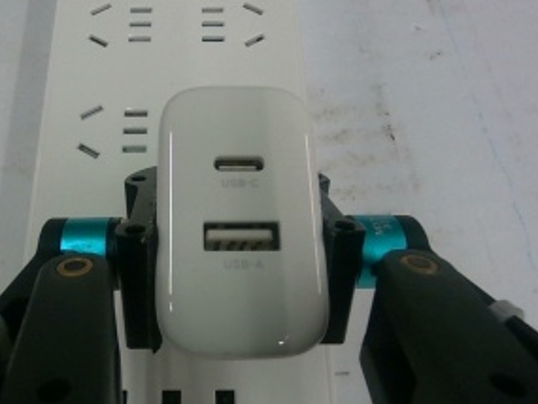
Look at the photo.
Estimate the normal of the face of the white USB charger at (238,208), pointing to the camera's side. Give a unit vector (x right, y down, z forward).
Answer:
[0.16, -0.31, -0.94]
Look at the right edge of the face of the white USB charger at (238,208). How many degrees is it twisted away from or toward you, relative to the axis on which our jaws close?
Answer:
Toward by 2°.
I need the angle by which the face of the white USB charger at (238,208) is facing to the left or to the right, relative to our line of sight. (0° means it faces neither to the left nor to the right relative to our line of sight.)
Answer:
Right by 6°.
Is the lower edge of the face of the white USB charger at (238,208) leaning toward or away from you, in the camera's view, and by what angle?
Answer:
Toward by 17°.
